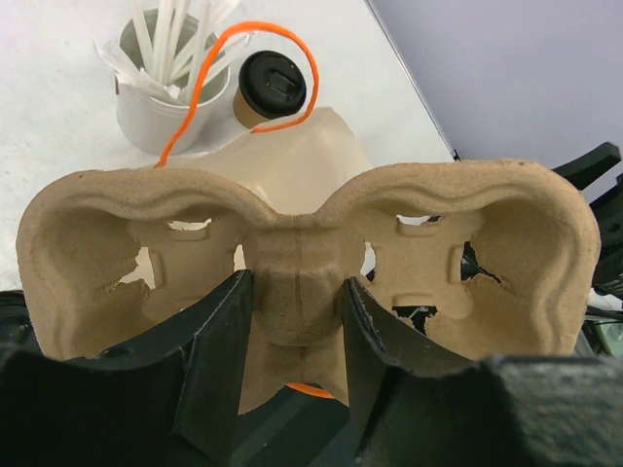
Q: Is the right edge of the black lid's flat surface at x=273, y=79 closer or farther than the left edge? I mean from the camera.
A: farther
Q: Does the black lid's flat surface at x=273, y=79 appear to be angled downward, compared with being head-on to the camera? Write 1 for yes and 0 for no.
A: 0
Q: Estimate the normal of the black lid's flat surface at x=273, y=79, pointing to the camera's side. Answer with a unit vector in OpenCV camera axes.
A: [0.42, -0.13, -0.90]
